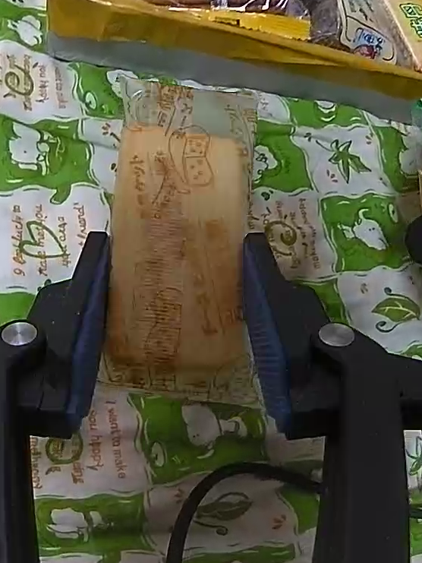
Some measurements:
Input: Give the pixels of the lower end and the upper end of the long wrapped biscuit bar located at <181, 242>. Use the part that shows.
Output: <168, 401> and <193, 82>
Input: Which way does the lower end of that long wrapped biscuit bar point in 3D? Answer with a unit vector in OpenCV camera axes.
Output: [-0.05, 0.98, -0.19]
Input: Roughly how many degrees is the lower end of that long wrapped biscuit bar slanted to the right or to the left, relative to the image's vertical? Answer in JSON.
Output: {"direction": "left", "degrees": 4}
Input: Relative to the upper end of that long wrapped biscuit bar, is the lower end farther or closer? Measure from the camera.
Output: closer
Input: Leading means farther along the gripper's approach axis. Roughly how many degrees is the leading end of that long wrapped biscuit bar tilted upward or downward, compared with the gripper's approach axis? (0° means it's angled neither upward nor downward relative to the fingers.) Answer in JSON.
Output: {"direction": "up", "degrees": 44}
